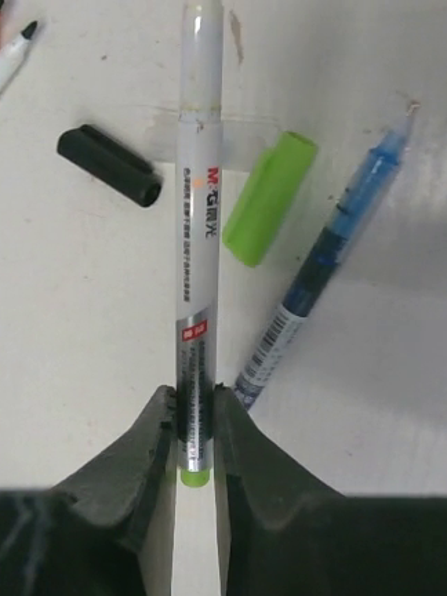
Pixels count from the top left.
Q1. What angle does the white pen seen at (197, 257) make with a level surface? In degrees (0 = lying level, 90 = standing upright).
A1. 5°

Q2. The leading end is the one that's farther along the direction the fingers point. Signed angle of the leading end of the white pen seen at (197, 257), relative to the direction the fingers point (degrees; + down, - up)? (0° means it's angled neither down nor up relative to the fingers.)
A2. -65

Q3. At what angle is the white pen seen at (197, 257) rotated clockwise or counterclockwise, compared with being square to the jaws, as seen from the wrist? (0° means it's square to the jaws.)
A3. clockwise by 1°

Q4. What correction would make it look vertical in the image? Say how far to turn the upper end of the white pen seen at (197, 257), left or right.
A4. turn it left by 1°

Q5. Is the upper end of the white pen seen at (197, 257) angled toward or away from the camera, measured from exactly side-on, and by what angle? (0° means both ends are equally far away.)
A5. toward by 21°

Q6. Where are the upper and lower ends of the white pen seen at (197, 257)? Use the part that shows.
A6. (202, 0) and (194, 486)

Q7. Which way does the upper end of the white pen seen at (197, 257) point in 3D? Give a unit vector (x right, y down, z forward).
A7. x=0.03, y=-0.93, z=-0.36

